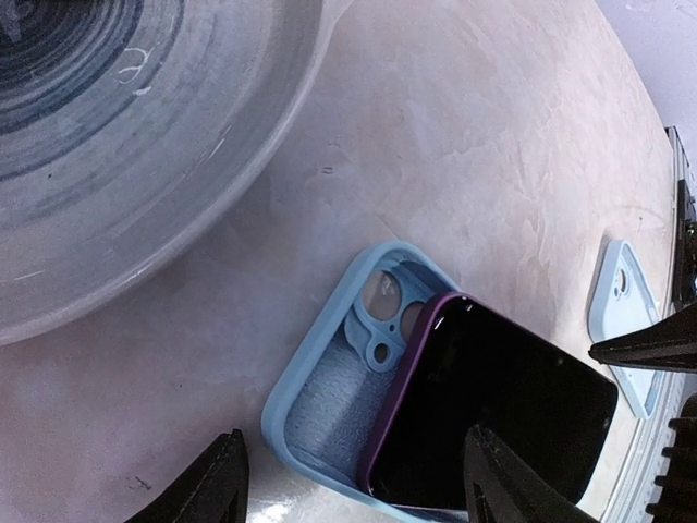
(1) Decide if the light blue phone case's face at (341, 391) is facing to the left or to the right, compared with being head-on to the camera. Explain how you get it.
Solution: Normal (right, down, forward): x=0.46, y=-0.11, z=-0.88
Result: to the right
